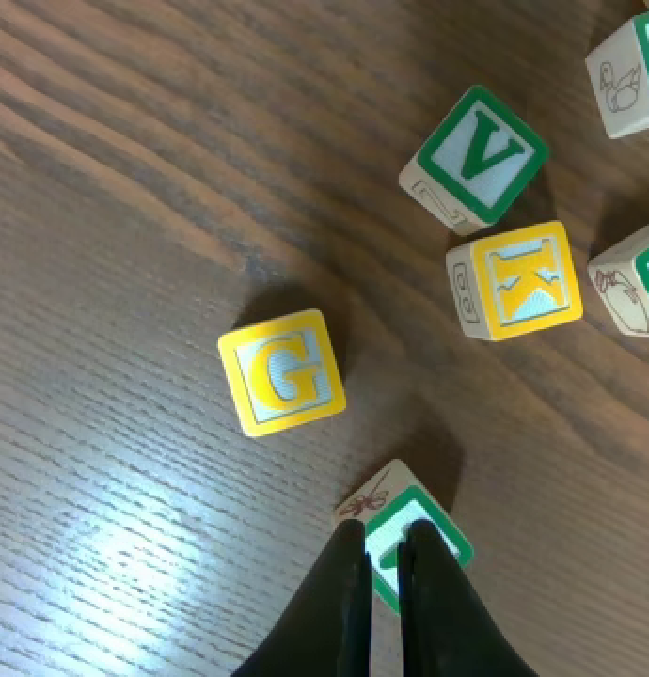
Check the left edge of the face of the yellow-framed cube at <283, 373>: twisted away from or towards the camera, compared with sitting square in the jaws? Towards
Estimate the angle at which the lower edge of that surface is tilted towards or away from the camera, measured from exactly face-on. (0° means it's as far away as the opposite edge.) Away by 6 degrees
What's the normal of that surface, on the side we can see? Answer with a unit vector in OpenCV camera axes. [0.06, 0.04, -1.00]
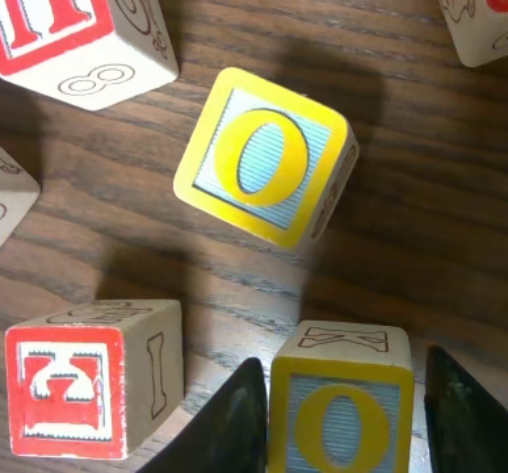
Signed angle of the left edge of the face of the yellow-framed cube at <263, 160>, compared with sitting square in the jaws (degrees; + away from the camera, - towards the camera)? 7
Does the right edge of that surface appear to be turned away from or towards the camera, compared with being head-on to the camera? Towards
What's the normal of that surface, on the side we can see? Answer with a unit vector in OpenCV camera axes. [-0.30, 0.05, -0.95]
